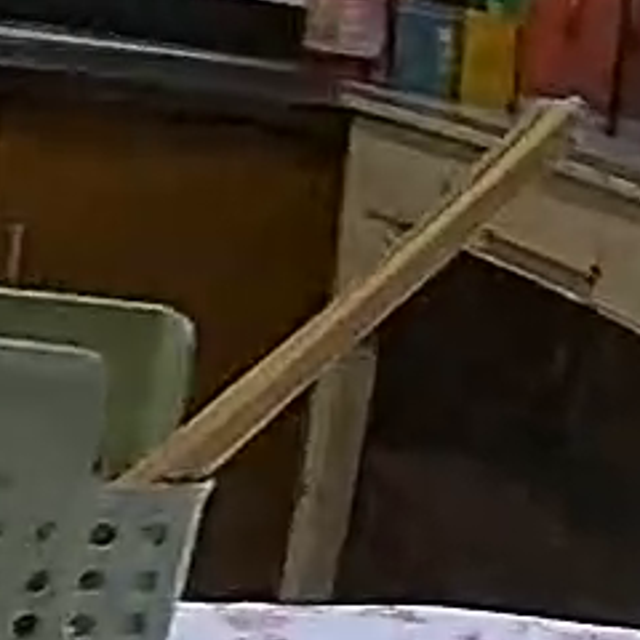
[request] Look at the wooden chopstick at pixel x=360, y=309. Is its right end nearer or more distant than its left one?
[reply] nearer
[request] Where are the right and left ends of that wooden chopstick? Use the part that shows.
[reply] x=577, y=107 and x=135, y=505
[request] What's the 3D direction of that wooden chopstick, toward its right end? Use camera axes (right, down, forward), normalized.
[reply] (0.75, -0.64, -0.18)
